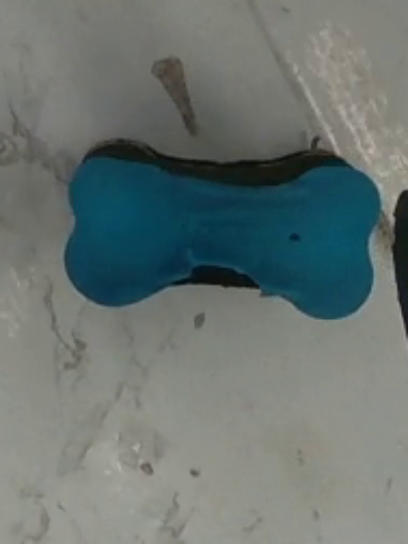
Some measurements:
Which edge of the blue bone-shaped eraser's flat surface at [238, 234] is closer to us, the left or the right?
left
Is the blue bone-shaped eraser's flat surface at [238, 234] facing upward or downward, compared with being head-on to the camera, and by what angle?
11° down
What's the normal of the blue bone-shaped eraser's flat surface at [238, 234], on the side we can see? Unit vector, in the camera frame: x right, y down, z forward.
[0.14, 0.24, -0.96]
